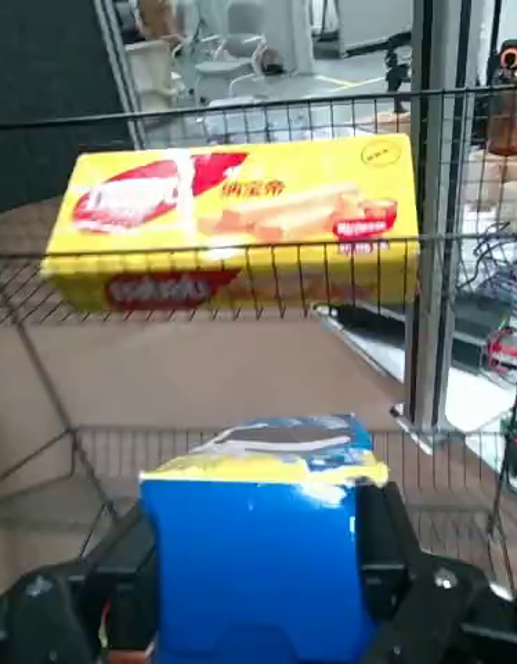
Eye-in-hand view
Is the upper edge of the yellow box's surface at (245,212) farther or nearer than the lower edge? farther
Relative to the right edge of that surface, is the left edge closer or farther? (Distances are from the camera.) farther
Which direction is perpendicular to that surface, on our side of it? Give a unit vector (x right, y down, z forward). [-0.20, -0.52, -0.83]
